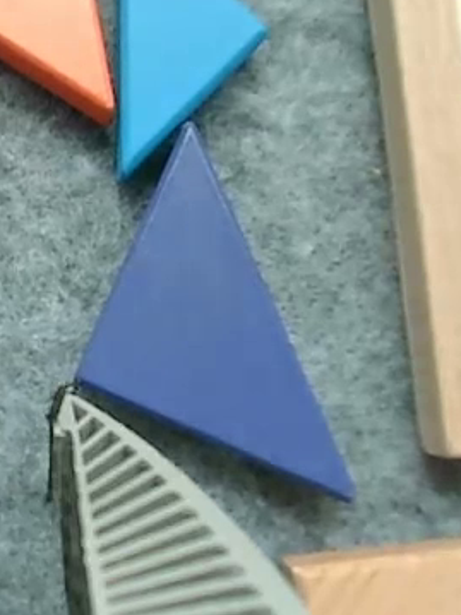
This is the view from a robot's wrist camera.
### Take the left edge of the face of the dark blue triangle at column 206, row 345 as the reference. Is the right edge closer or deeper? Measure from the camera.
Deeper

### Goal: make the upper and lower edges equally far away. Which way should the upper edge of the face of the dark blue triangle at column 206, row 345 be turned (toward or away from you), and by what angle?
Turn it toward me by 4 degrees

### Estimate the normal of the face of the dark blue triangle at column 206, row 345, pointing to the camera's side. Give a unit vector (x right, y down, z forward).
[0.20, -0.12, -0.97]

